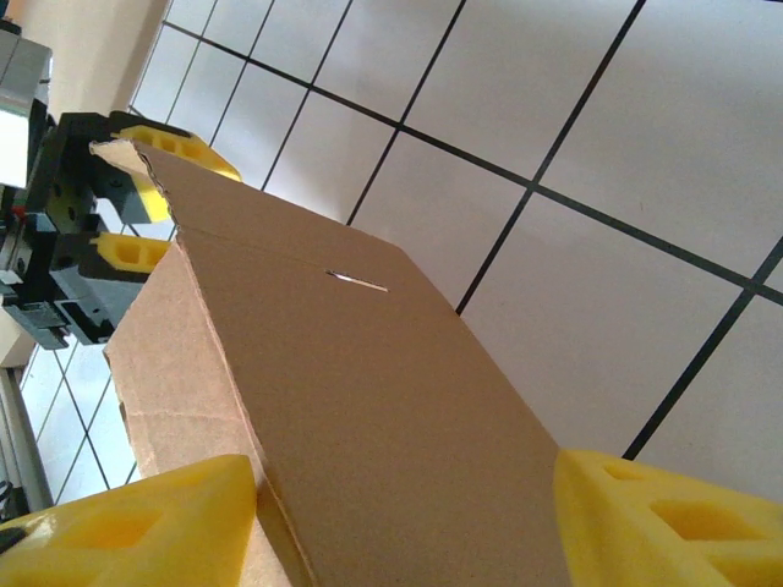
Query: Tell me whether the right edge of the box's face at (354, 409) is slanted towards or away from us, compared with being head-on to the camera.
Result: Away
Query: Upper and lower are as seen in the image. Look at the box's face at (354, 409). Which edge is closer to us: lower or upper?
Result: Lower
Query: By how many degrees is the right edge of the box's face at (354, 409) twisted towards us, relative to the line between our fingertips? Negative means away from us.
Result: -39
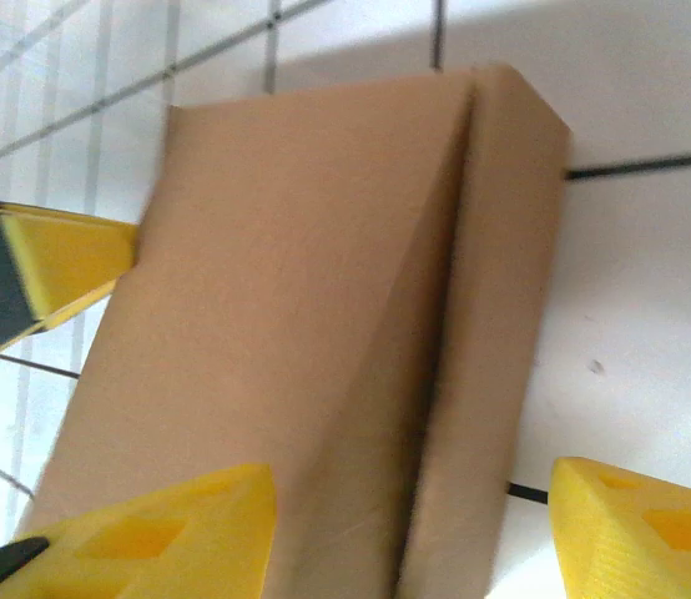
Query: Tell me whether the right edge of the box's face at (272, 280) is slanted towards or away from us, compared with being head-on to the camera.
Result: Towards
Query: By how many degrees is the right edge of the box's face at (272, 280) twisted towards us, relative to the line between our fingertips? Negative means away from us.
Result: 32
